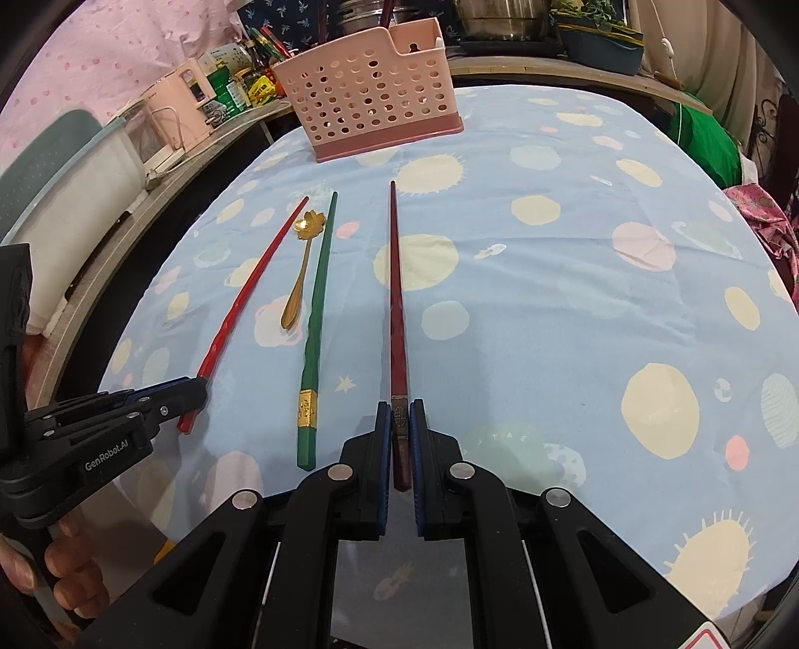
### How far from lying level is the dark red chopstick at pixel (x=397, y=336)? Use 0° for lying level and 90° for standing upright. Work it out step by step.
Ends: upper (x=392, y=181); lower (x=403, y=491)
Axis, lower to upper (right, down, forward): x=-0.03, y=-0.78, z=0.62
Up: x=-0.26, y=-0.56, z=-0.79
Result: 3°

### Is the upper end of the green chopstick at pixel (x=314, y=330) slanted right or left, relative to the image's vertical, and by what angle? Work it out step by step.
Ends: upper (x=335, y=192); lower (x=305, y=470)
Result: Right by 6°

